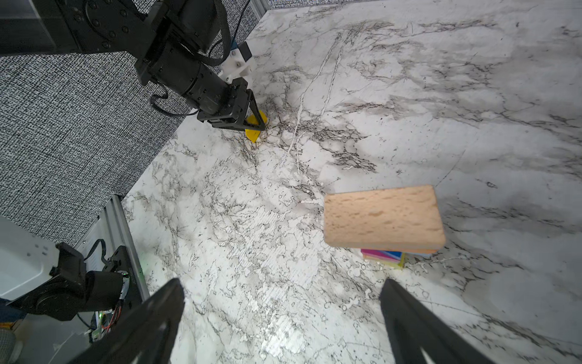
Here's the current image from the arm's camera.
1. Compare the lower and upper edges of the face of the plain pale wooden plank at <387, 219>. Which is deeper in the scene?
upper
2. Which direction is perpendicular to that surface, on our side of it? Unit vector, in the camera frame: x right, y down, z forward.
[-0.42, -0.41, -0.81]
